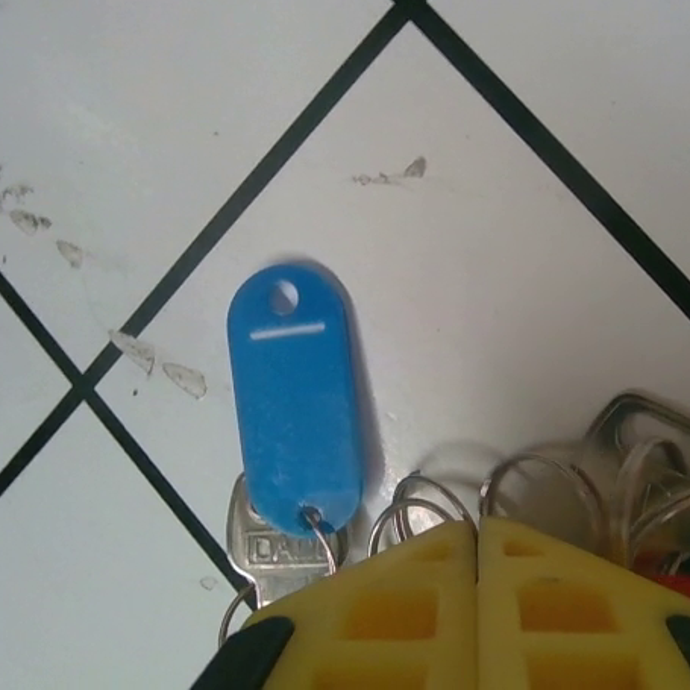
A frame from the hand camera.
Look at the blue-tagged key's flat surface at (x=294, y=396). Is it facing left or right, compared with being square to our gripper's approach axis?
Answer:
left
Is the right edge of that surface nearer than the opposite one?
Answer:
yes
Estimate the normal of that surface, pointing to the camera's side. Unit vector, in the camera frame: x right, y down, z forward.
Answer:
x=-0.37, y=0.04, z=-0.93
